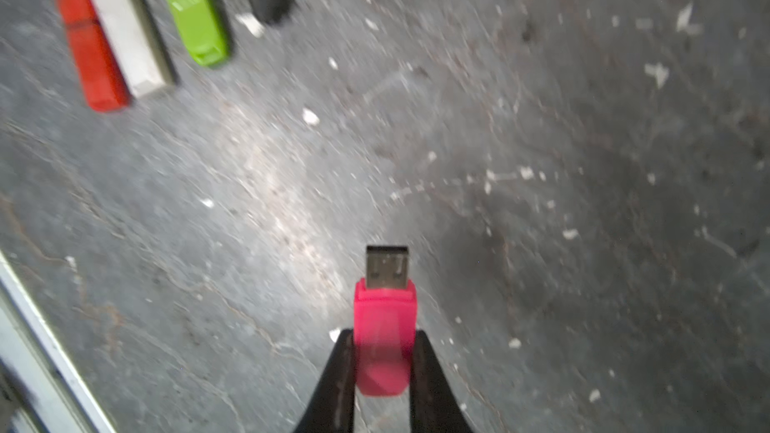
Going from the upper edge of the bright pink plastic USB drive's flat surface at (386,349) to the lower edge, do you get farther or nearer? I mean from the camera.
Farther
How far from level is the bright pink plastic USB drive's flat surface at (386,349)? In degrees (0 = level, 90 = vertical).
9°
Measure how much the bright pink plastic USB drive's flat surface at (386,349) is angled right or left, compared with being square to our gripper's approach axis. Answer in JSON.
{"direction": "right", "degrees": 1}
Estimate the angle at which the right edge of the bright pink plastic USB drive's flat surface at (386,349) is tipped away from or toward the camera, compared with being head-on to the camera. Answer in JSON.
{"direction": "away", "degrees": 1}
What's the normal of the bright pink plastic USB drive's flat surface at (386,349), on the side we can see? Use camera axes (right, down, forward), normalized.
[0.01, 0.36, -0.93]
